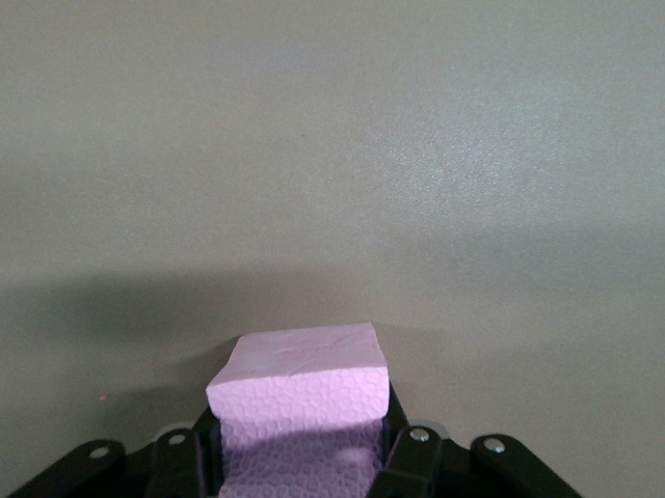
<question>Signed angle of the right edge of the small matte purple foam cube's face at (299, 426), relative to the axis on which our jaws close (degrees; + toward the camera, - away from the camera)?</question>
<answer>1</answer>
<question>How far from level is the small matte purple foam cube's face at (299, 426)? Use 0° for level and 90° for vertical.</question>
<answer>3°</answer>
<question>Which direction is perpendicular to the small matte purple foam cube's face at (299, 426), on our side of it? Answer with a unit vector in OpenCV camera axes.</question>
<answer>(-0.01, 0.05, -1.00)</answer>
